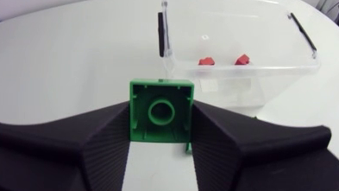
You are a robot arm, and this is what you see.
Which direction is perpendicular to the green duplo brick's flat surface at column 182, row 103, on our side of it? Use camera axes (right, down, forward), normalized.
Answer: [0.04, 0.20, -0.98]
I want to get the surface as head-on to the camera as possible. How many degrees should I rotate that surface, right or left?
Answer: Turn it left by 6 deg
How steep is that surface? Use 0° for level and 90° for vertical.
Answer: 40 deg
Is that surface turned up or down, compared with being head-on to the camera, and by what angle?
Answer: Down by 14 deg
